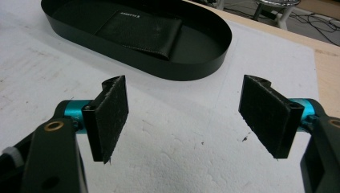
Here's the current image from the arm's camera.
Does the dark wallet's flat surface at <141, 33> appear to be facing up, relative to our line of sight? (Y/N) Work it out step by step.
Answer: Normal (right, down, forward): [0.05, -0.62, -0.78]
Result: Y
